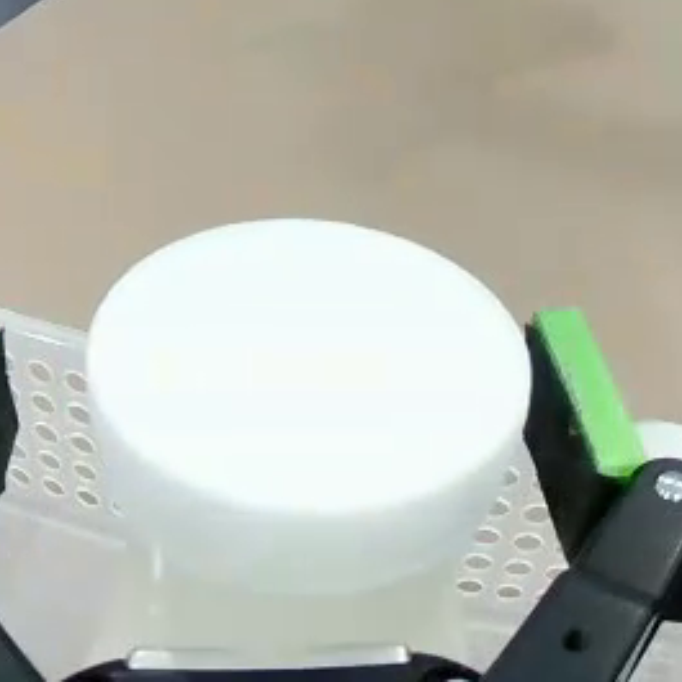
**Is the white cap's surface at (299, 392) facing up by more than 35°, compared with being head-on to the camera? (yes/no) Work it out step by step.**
Normal (right, down, forward): [0.04, -0.77, -0.64]
Result: Yes

